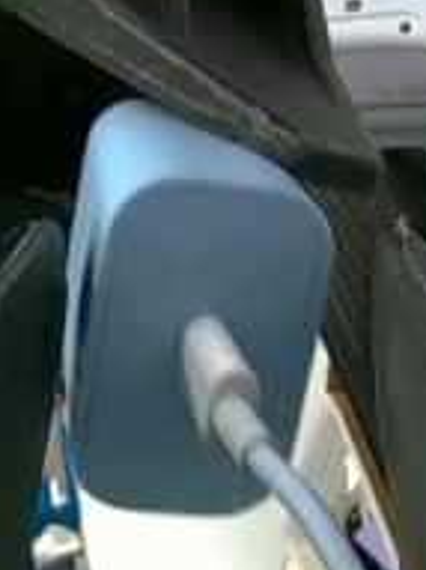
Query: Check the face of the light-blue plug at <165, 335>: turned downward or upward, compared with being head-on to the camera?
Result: Down
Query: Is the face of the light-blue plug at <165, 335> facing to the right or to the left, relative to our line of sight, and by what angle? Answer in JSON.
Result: {"direction": "right", "degrees": 6}
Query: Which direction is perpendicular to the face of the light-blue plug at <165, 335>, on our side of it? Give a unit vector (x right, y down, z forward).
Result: (0.13, 0.33, -0.94)
